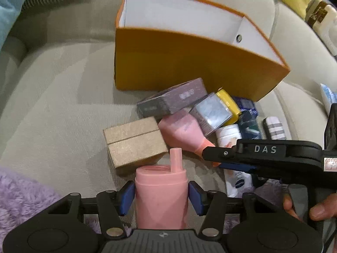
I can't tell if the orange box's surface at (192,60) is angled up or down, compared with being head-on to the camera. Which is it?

Down.

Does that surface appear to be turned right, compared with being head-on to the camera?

Yes.

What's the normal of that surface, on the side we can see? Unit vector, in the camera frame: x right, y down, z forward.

[0.13, 0.85, -0.51]

